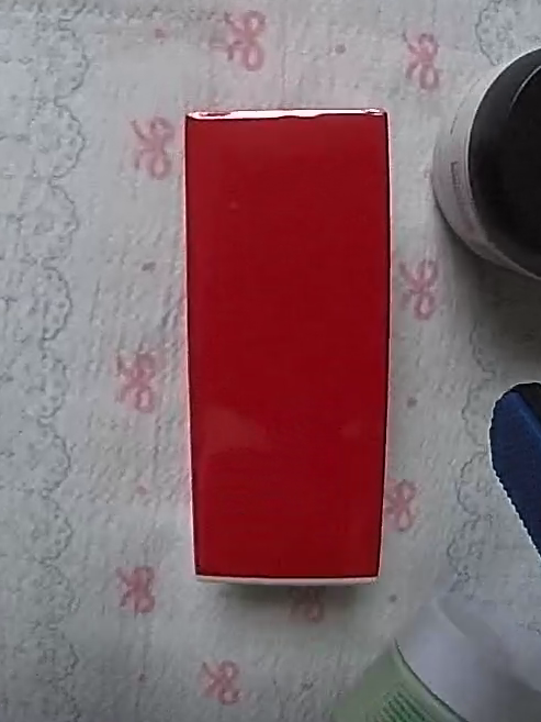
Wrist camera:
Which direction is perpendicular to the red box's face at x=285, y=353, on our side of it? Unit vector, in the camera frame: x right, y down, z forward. [-0.03, 0.21, -0.98]
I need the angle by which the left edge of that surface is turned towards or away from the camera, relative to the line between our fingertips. away by 5°
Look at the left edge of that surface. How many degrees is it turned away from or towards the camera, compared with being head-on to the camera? away by 1°
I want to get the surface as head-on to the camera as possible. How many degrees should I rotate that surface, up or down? turn it up by 12°
